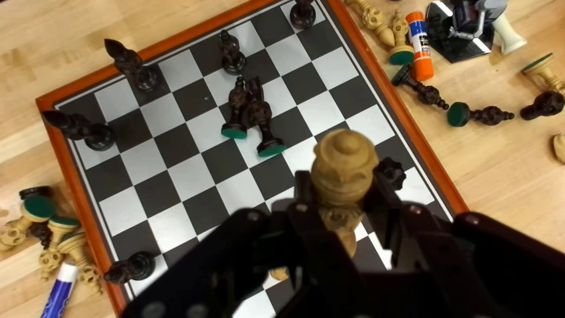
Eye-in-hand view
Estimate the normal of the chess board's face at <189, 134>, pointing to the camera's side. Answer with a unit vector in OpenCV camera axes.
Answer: [-0.01, -0.18, -0.98]
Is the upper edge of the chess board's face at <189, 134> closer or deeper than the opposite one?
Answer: Deeper.
